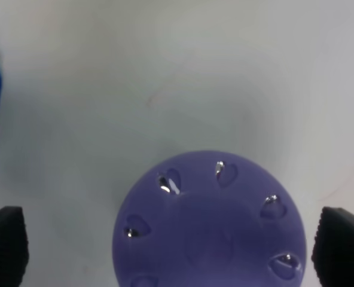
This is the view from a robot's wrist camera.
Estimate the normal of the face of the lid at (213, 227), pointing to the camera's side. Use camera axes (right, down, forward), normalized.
(0.04, -0.08, -1.00)
